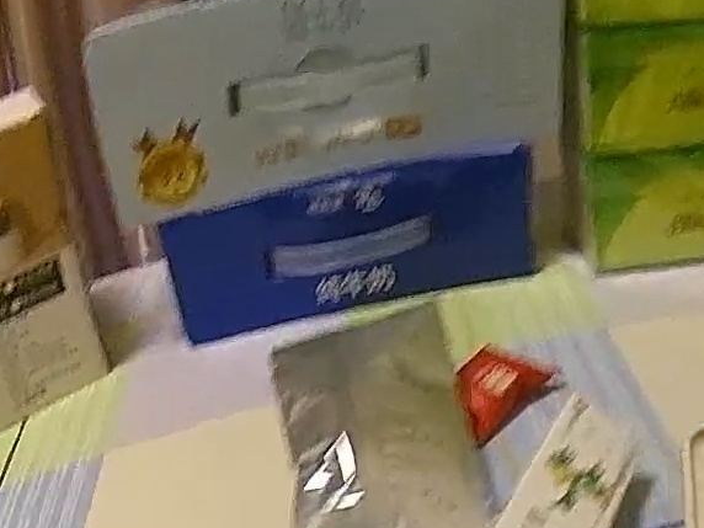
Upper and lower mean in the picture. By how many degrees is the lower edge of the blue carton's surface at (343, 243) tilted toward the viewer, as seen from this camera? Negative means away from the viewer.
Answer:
-18
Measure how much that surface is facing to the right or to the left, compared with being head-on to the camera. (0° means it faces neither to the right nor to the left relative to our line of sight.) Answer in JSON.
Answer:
{"direction": "right", "degrees": 2}
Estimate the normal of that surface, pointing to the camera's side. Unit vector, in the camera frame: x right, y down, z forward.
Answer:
x=0.04, y=0.33, z=-0.94
